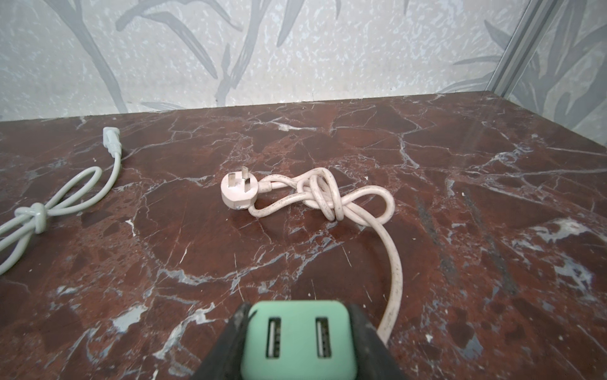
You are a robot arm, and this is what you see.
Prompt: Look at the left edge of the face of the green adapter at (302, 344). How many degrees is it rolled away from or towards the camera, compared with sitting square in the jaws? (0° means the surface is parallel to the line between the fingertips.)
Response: 1° away from the camera.

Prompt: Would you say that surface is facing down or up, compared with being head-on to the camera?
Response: Up.

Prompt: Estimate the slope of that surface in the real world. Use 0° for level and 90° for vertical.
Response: 1°.

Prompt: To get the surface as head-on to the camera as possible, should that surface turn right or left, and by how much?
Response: Turn it 1° left.

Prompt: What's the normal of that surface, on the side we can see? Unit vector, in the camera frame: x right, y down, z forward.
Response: (0.02, -0.76, -0.65)

